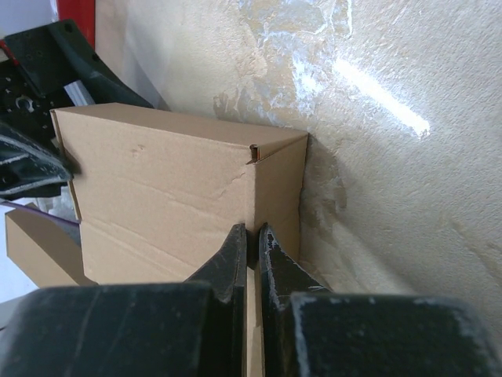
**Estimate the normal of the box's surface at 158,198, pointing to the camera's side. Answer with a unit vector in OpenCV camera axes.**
(-0.59, 0.28, -0.76)

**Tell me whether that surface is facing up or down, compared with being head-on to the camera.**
down

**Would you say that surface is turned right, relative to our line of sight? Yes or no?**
no

